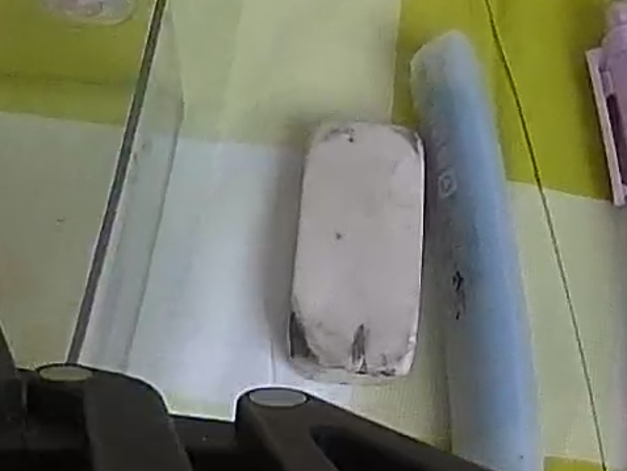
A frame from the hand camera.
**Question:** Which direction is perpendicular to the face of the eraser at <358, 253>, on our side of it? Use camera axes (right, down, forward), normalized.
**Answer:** [0.06, -0.39, -0.92]

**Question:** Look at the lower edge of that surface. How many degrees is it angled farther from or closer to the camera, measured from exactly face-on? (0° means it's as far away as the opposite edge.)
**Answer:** Closer to the camera by 22°.

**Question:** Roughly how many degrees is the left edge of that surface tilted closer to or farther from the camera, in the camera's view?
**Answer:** Closer to the camera by 6°.

